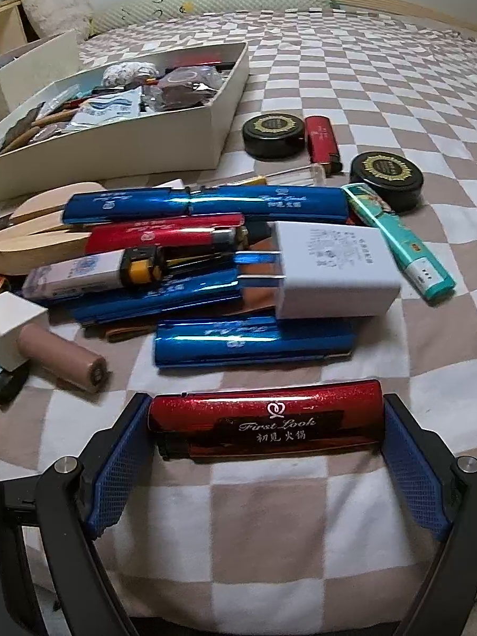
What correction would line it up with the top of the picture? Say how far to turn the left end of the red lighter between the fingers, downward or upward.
turn it upward by 5 deg

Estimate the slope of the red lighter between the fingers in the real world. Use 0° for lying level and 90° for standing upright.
0 deg

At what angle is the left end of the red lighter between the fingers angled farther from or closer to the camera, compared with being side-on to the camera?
farther from the camera by 2 deg

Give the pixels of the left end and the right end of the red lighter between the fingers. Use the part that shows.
(x=149, y=430) and (x=384, y=408)

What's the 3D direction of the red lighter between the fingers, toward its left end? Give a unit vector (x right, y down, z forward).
x=-0.99, y=0.10, z=0.08

